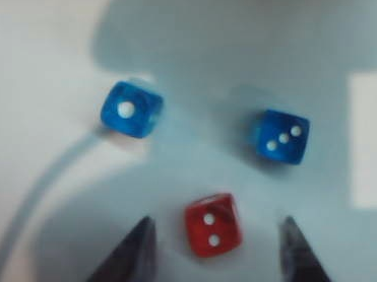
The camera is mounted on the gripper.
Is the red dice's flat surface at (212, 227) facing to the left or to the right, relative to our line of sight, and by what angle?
4° left
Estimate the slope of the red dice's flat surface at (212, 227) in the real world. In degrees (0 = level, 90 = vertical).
3°
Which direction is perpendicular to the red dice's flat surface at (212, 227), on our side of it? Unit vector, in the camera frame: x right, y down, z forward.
x=-0.12, y=0.05, z=-0.99
